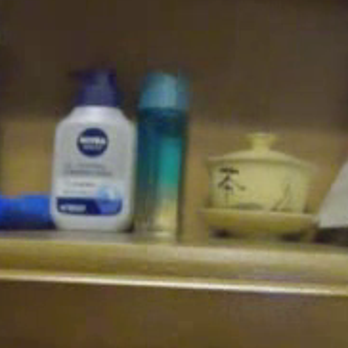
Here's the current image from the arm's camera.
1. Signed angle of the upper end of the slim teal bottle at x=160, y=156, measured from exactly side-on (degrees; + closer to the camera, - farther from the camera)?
-5
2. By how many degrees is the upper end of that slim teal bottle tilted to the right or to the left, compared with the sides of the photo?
right by 3°
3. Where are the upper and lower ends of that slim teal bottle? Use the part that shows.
x=165, y=73 and x=156, y=240
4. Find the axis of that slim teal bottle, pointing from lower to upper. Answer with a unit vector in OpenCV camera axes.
x=0.04, y=-1.00, z=0.06
